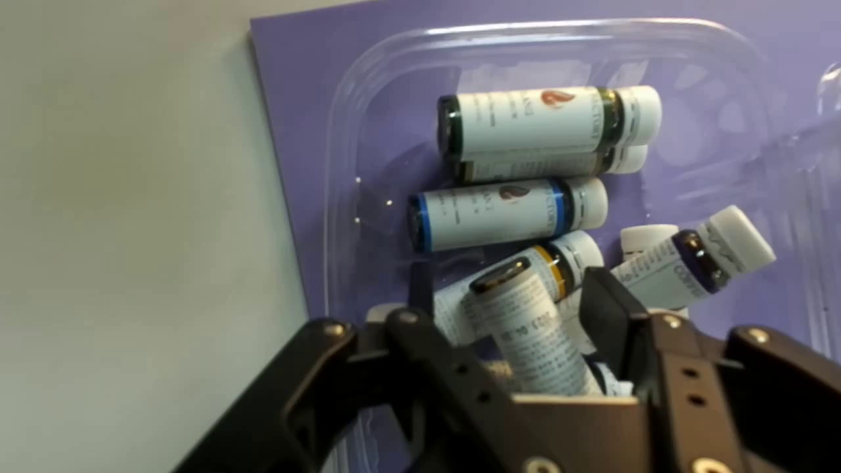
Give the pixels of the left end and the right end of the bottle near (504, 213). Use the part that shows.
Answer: (408, 223) and (607, 202)
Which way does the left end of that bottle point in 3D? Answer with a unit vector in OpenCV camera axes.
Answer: x=-0.99, y=0.11, z=-0.07
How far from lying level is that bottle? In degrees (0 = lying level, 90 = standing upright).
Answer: 1°.
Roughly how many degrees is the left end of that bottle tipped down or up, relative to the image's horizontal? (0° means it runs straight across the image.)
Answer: 6° down.
